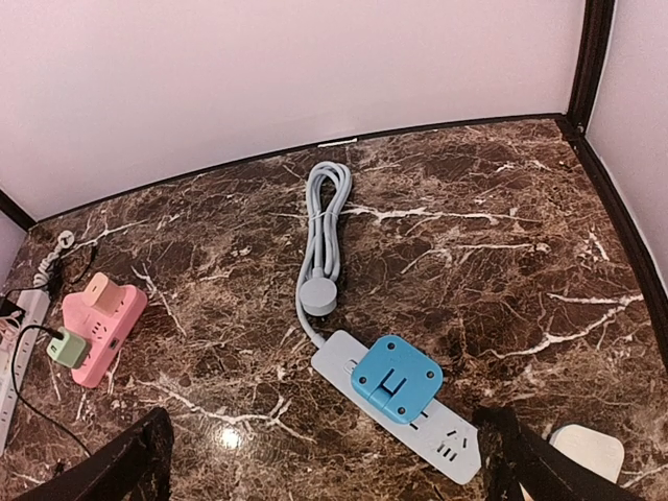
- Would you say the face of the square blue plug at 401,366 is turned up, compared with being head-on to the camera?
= yes
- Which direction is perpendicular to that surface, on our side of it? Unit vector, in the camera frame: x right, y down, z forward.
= (-0.23, -0.50, -0.84)
